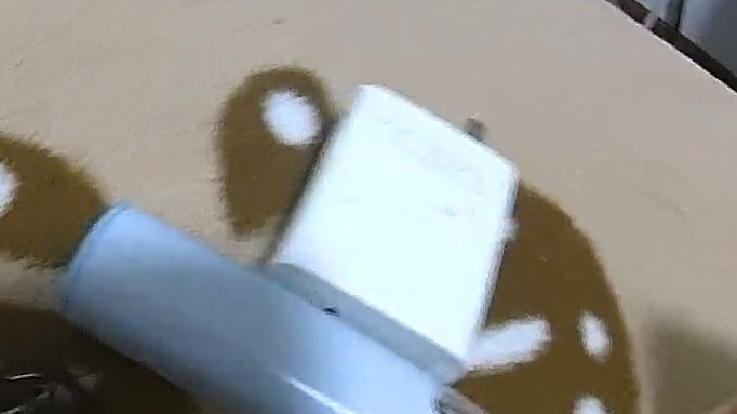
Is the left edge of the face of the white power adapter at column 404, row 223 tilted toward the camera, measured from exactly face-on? yep
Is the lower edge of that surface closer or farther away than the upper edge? closer
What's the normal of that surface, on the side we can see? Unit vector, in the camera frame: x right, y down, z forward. [0.35, -0.50, -0.80]
